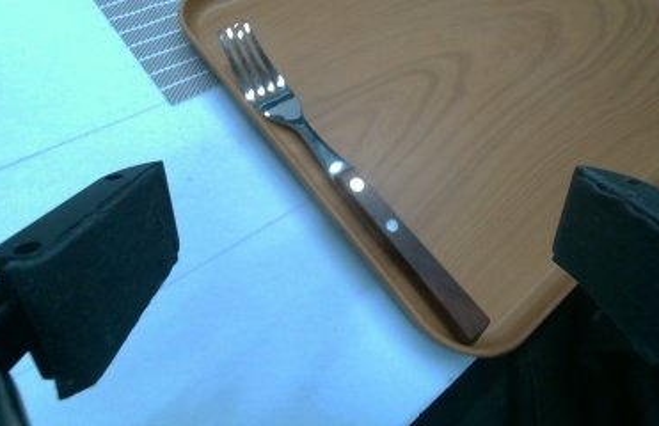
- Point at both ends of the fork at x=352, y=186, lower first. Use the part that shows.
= x=483, y=334 and x=218, y=33
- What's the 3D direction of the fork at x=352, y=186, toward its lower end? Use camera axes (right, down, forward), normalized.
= x=0.62, y=0.74, z=-0.28
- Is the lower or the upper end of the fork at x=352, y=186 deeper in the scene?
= The upper end
